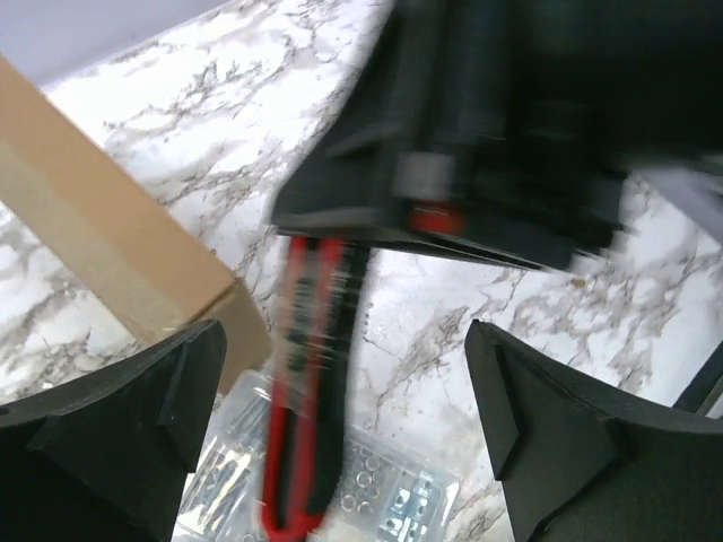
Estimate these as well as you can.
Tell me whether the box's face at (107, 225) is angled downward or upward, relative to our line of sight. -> Up.
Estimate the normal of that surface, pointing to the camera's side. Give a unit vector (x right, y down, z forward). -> [0.10, -0.40, -0.91]
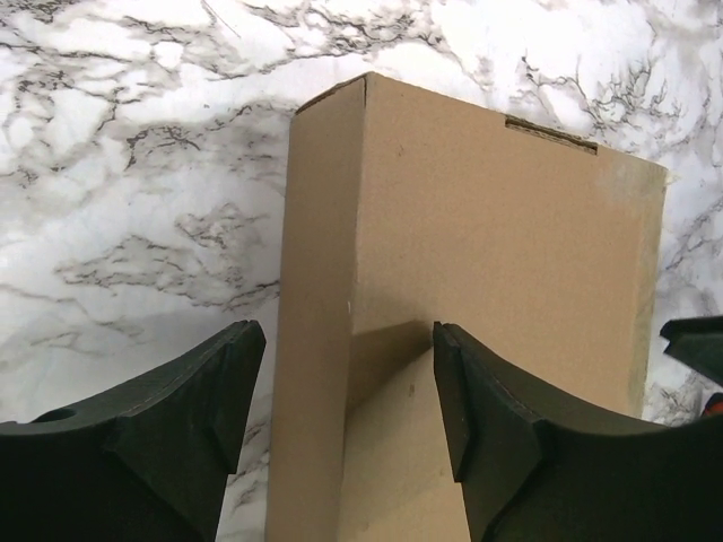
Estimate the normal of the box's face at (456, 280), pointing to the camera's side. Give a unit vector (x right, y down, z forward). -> [0.49, 0.06, -0.87]
